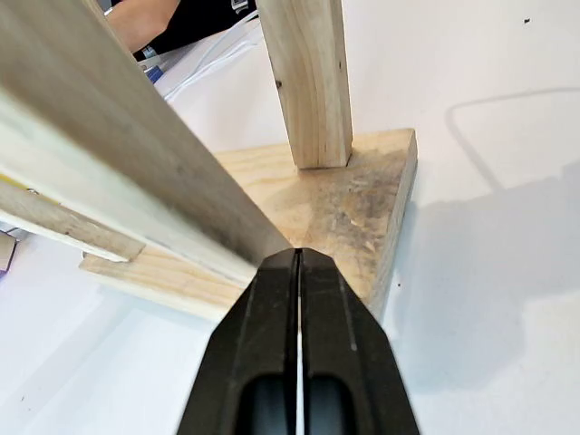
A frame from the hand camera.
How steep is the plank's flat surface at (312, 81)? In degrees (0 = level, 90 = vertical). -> 75°
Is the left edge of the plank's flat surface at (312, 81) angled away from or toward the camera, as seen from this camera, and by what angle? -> away by 14°
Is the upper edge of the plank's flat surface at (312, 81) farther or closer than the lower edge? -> closer
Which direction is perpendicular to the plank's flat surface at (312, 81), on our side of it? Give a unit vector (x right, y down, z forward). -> x=-0.30, y=0.57, z=-0.76
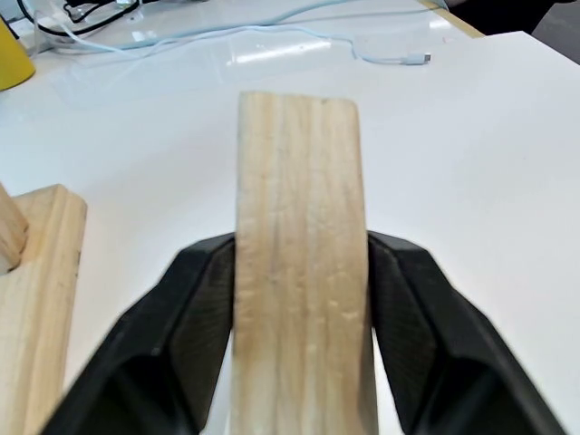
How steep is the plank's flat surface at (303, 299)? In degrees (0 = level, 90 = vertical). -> 23°
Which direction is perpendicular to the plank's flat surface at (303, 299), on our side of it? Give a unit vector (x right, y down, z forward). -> x=-0.03, y=-0.27, z=-0.96
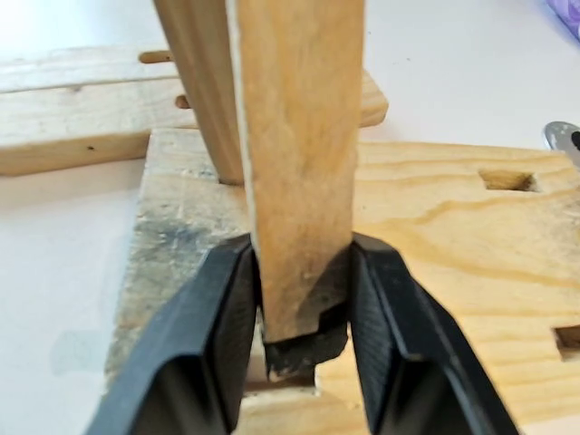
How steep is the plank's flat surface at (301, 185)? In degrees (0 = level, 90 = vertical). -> 43°
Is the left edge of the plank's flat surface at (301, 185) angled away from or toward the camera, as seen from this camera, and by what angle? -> toward by 14°
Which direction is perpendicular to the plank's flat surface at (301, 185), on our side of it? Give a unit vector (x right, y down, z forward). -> x=0.20, y=0.24, z=-0.95
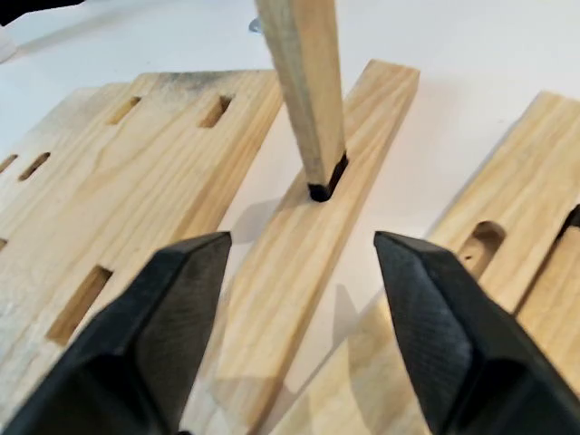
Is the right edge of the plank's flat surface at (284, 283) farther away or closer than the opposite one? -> closer
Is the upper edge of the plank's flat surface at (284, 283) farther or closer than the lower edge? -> farther
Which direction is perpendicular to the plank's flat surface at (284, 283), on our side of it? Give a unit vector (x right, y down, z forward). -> x=-0.23, y=-0.54, z=-0.81
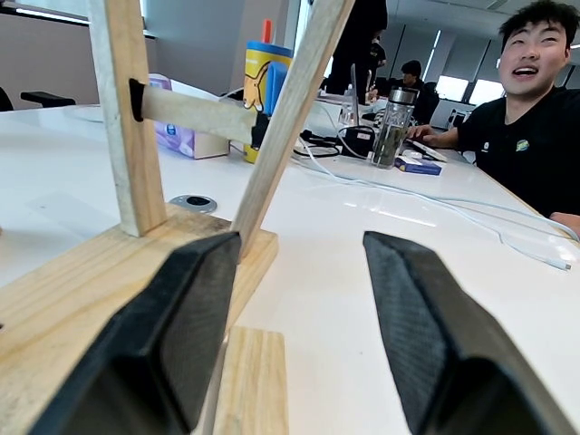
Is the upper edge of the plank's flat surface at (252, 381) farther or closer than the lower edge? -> farther
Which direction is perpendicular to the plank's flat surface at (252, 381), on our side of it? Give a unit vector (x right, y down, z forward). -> x=0.14, y=-0.89, z=-0.43
